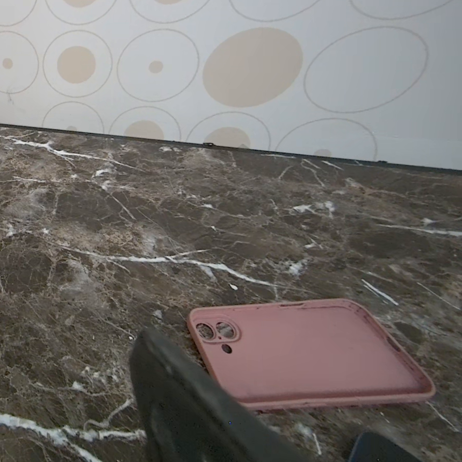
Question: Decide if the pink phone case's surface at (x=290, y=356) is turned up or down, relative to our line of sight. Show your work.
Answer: Normal (right, down, forward): (0.30, -0.66, -0.68)
Result: Up.

